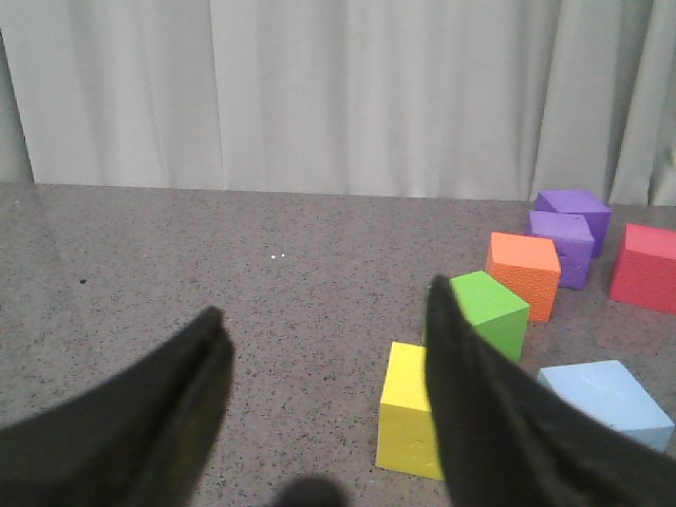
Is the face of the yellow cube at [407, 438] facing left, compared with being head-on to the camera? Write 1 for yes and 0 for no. 1
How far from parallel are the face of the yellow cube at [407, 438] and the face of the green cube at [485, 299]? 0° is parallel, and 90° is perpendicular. 89 deg
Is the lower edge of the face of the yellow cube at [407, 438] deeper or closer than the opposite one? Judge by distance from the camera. Deeper
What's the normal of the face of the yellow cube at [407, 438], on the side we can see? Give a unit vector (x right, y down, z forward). x=-0.24, y=0.51, z=-0.83
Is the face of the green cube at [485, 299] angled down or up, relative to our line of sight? Up
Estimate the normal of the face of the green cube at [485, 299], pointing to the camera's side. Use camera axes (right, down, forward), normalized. x=-0.01, y=-0.86, z=-0.51
